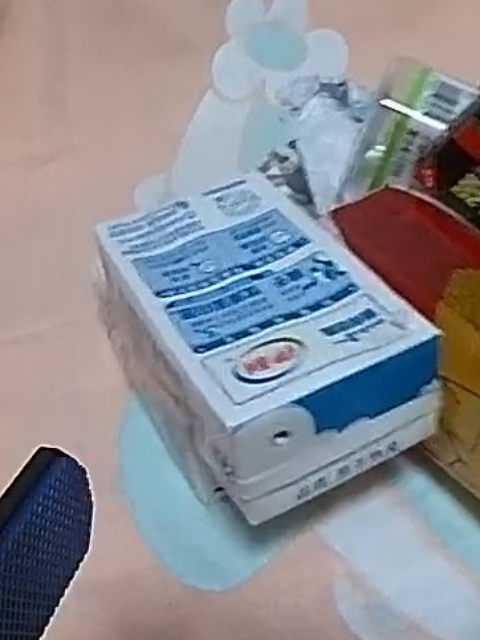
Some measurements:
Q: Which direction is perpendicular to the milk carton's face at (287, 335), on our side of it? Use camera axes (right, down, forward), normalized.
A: (-0.10, -0.79, -0.61)
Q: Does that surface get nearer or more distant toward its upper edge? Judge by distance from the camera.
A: More distant
